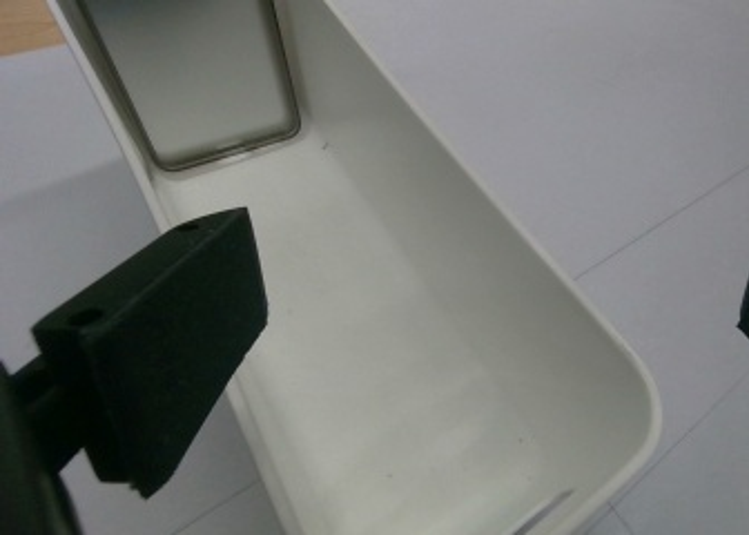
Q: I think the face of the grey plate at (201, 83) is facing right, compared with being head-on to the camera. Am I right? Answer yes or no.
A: Yes.
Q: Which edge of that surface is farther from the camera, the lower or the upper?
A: Lower.
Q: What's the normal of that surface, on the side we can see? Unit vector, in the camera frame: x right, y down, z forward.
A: x=0.50, y=0.52, z=-0.69
